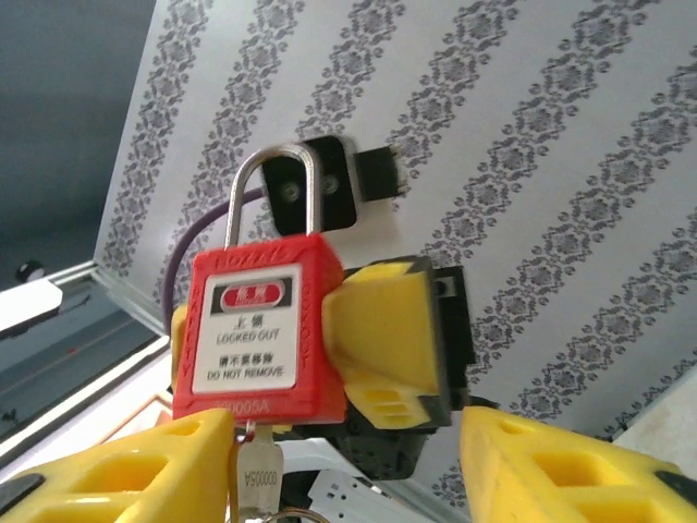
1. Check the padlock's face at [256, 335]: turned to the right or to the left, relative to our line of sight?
to the left
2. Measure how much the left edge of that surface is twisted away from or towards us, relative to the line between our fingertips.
away from us by 17 degrees
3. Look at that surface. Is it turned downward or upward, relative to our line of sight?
upward
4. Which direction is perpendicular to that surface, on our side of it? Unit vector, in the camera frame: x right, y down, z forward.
[-0.29, -0.35, -0.89]
